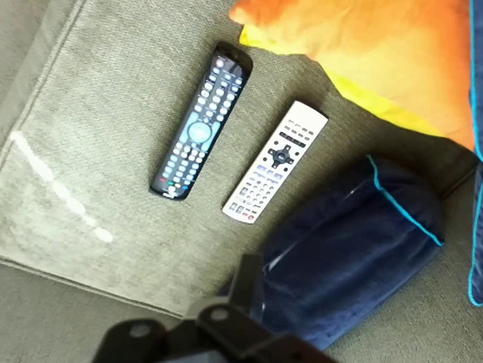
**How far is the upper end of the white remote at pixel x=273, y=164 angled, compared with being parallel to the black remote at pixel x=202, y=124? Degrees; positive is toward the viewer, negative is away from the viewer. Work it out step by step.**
Ends: upper x=312, y=107; lower x=236, y=220
Axis, lower to upper (right, down, forward): x=0.48, y=-0.74, z=-0.48
Other ends: upper x=239, y=49; lower x=166, y=198
Other axis, lower to upper: x=0.44, y=-0.77, z=-0.46
Result: 1

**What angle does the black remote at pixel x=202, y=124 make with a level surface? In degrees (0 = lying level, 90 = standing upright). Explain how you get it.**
Ends: upper x=239, y=49; lower x=166, y=198
Axis, lower to upper (right, down, forward): x=0.44, y=-0.77, z=-0.46
Up: x=0.08, y=0.50, z=-0.86
Result: 3°

